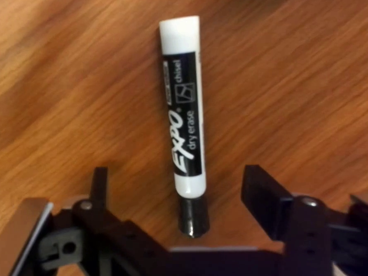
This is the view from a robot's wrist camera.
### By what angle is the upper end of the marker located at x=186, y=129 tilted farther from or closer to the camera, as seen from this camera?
Closer by 25°

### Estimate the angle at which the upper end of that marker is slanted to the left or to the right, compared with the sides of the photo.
Left by 4°

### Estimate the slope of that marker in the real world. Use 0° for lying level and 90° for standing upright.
4°

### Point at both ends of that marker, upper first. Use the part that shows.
x=178, y=17 and x=194, y=237

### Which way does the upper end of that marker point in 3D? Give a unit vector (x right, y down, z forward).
x=-0.07, y=-0.91, z=-0.40

